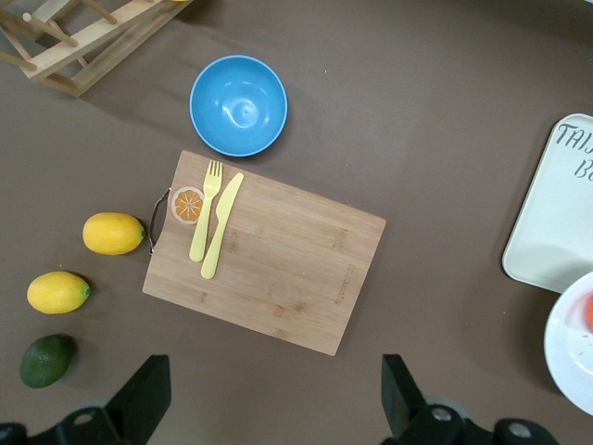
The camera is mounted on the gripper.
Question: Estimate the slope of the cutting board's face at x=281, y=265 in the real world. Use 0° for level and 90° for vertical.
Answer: 0°.

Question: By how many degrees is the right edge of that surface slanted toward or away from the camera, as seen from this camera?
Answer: 4° toward the camera.

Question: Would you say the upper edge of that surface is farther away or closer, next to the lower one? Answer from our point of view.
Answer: Closer.

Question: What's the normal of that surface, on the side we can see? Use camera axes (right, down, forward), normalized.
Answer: x=-0.03, y=0.13, z=-0.99

